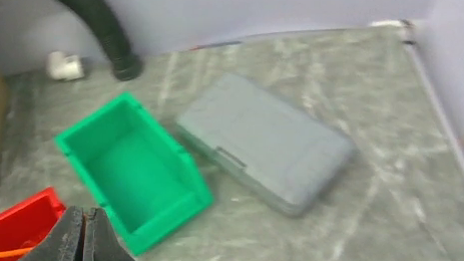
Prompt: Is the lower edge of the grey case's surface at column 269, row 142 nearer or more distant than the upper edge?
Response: nearer

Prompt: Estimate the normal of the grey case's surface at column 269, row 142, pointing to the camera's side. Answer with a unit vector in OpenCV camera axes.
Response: [0.01, -0.54, -0.84]

